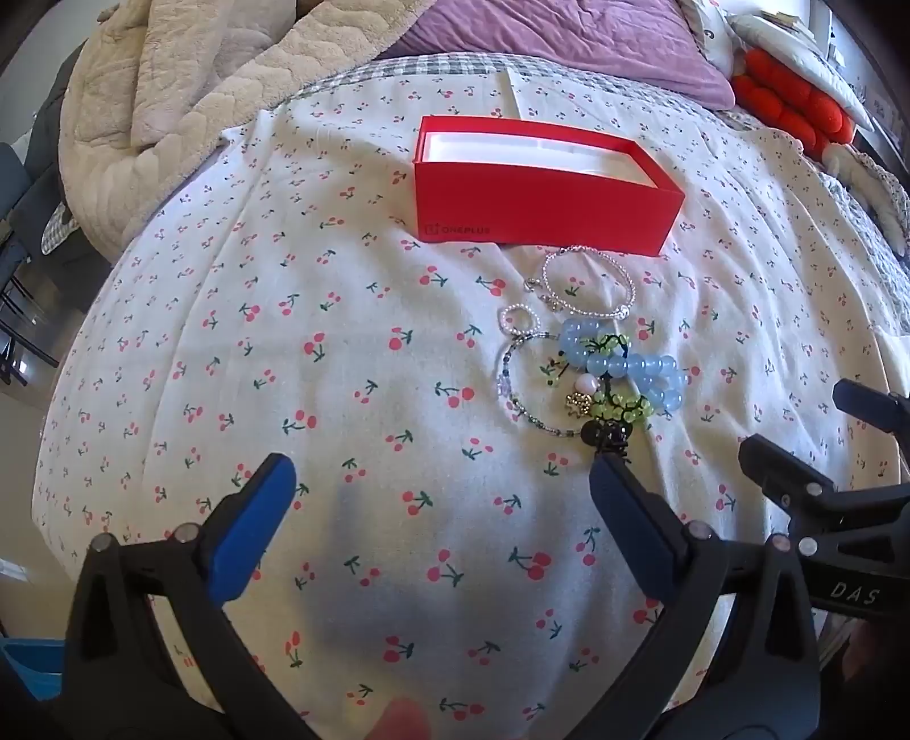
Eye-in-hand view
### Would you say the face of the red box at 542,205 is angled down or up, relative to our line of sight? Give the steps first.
Normal (right, down, forward): (0.01, 0.85, -0.52)
Result: down

